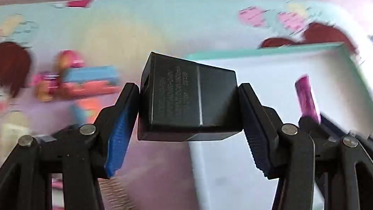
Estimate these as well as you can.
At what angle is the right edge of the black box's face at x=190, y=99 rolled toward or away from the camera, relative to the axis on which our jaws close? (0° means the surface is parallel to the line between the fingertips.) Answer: 18° away from the camera
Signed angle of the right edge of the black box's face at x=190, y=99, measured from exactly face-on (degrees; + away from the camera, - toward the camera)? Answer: 22
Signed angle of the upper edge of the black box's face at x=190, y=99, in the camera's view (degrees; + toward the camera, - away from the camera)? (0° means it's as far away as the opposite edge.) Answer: -21
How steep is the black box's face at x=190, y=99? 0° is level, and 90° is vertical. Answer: 15°
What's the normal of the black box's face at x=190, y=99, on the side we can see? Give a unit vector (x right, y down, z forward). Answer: (0.33, -0.31, -0.89)
